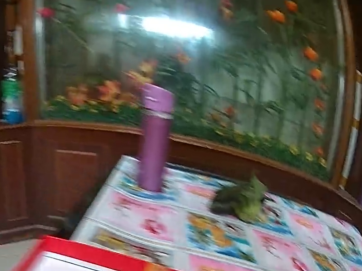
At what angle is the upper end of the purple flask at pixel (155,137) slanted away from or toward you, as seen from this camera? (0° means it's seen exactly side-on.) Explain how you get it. Ends: upper (159,85); lower (148,190)
Axis, lower to upper (right, down, forward): x=0.17, y=-0.97, z=-0.18
Result: 12° toward
